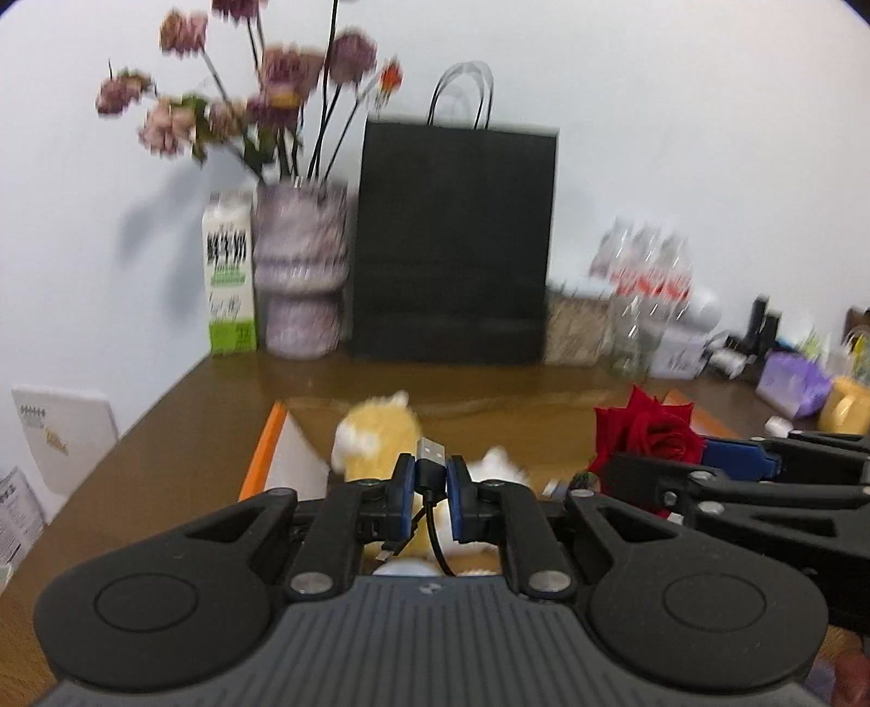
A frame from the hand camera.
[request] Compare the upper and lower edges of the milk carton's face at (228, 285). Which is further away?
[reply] the lower edge
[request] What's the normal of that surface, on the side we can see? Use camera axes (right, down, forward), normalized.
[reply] x=0.31, y=0.32, z=-0.89
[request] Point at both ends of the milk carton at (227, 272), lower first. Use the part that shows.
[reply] (234, 352) and (224, 192)
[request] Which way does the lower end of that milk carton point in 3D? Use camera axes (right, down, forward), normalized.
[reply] x=-0.03, y=0.95, z=0.32
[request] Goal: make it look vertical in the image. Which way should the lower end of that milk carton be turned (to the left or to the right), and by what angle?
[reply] turn it to the left by 4°
